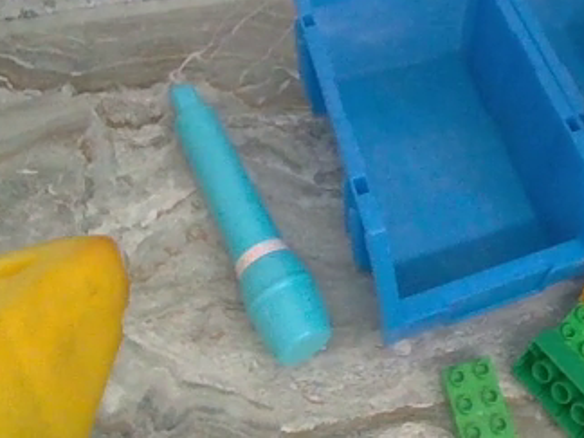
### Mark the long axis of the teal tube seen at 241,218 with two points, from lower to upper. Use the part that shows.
311,356 and 175,85

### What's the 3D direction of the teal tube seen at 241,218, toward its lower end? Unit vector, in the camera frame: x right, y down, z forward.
x=0.43, y=0.74, z=-0.52

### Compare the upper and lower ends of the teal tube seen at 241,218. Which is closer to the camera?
the lower end

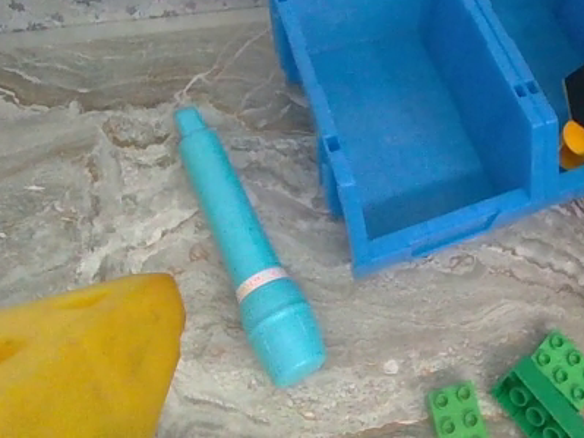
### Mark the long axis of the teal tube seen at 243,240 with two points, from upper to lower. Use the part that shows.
183,108 and 306,377

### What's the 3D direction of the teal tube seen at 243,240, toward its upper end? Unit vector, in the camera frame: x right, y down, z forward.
x=-0.42, y=-0.79, z=0.45

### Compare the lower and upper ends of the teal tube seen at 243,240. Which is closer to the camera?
the lower end

